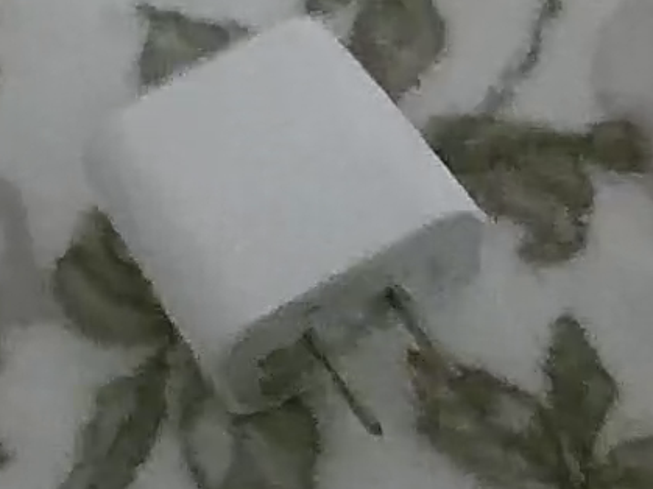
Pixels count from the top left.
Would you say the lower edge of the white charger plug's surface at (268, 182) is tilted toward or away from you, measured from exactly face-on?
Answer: Toward me
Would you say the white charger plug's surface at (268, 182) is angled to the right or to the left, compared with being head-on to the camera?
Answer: To the left
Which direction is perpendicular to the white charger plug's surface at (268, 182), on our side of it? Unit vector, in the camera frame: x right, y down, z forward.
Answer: x=-0.10, y=-0.48, z=-0.87
